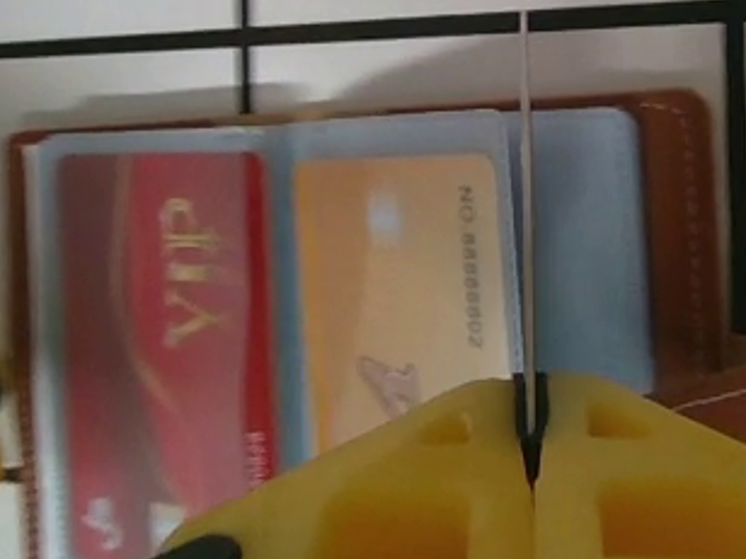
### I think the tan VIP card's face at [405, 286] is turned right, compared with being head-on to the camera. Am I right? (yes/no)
No.

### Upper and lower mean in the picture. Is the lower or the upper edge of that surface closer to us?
Upper.

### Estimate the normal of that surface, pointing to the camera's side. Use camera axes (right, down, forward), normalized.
x=-0.52, y=0.17, z=-0.84

